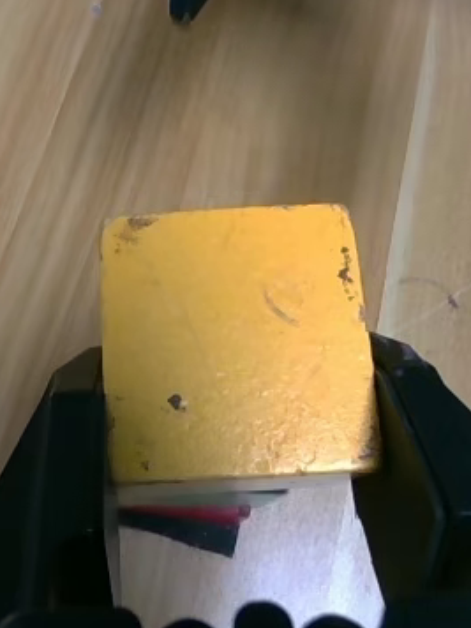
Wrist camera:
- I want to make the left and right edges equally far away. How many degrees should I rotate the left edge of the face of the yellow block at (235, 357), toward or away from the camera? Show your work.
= Normal (right, down, forward): x=0.06, y=-0.32, z=-0.95
Result: turn it away from the camera by 4 degrees
